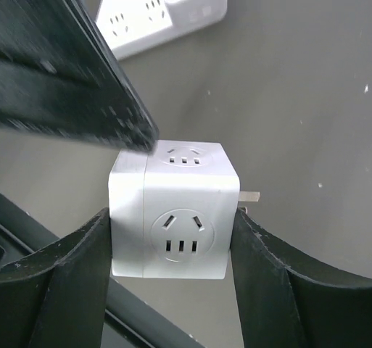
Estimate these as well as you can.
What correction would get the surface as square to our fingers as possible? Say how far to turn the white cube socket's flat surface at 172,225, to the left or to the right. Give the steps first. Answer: Normal (right, down, forward): [0.04, 0.30, -0.95]
Fingers: [-0.01, -0.76, 0.65]
Result: Turn it to the left by 1 degree.
